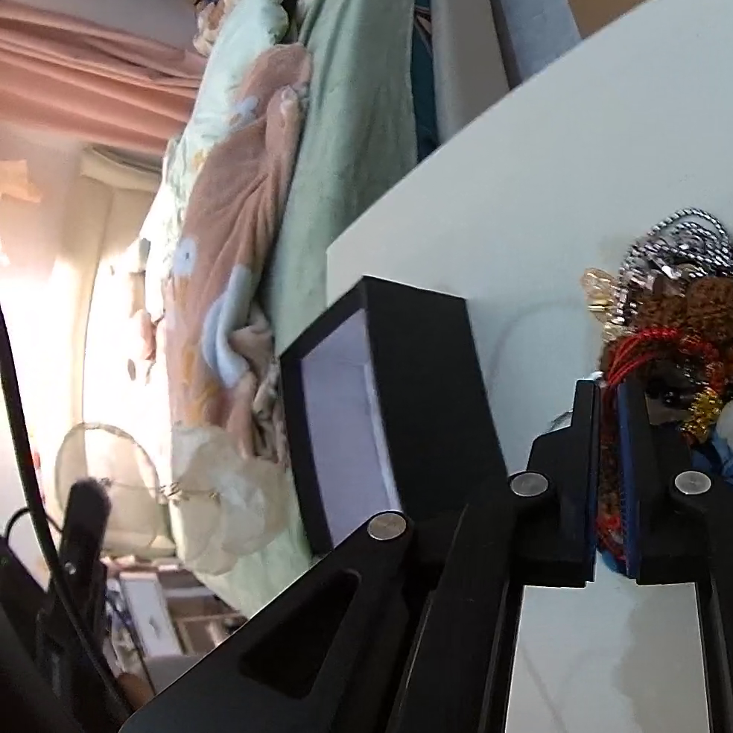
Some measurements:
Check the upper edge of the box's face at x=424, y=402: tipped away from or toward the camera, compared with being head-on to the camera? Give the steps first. Normal (right, down, forward): x=0.50, y=-0.32, z=-0.80
Result: away
